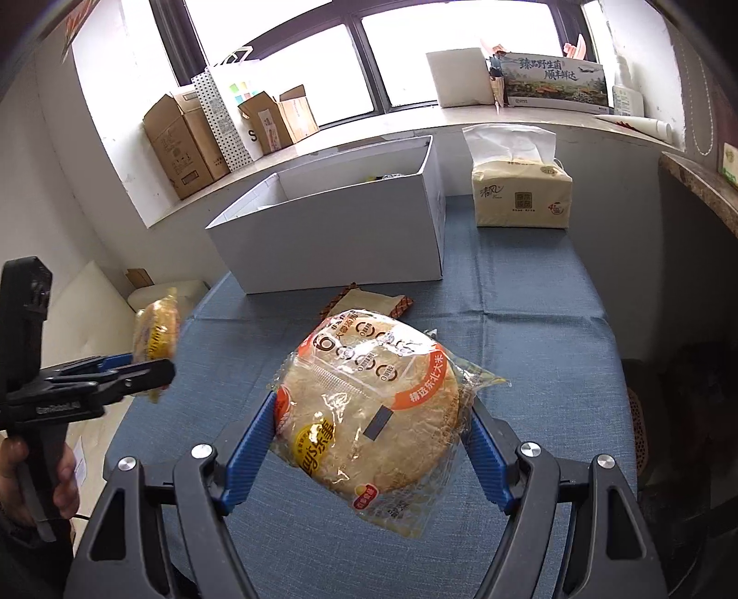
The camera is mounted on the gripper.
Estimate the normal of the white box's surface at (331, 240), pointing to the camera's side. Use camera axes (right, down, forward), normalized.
(-0.23, 0.68, -0.69)
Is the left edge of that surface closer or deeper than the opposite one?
deeper
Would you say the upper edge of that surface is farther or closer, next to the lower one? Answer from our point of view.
closer
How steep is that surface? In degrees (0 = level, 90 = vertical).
90°
